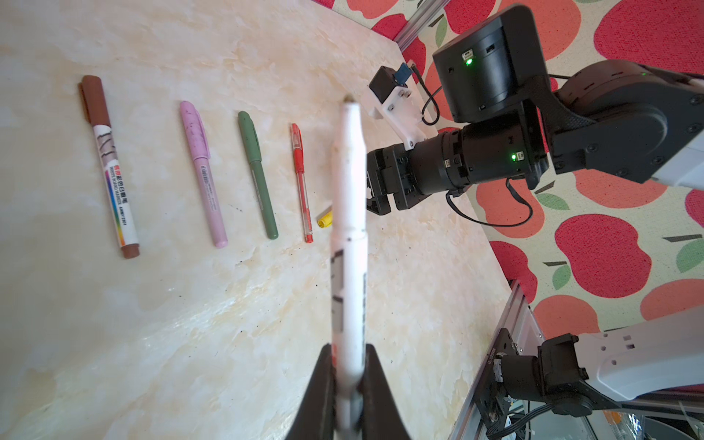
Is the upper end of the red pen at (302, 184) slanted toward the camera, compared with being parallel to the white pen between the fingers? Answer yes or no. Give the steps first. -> Ends: upper (294, 123); lower (309, 242)
Axis, lower to upper (right, down, forward): (-0.18, -0.95, 0.26)
Other ends: upper (353, 94); lower (344, 438)
Other axis, lower to upper: (0.03, -0.97, -0.26)
Result: no
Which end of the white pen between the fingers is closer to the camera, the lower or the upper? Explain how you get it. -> Ends: upper (353, 94); lower (344, 438)
Axis, lower to upper (right, down, forward): (0.03, -0.97, -0.26)
Result: the upper end
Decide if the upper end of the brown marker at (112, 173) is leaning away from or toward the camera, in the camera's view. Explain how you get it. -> Ends: upper (88, 75); lower (133, 257)
Axis, lower to upper (right, down, forward): (-0.38, -0.92, 0.12)
Result: away from the camera
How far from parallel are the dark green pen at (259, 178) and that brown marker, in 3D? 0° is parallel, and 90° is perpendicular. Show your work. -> Ends: lower (273, 239); upper (243, 111)
Axis, upper to lower (right, down, forward): (0.30, 0.94, -0.14)
Other ends: upper (88, 75); lower (133, 257)
Other axis, lower to upper: (-0.38, -0.92, 0.12)
Result: 5°
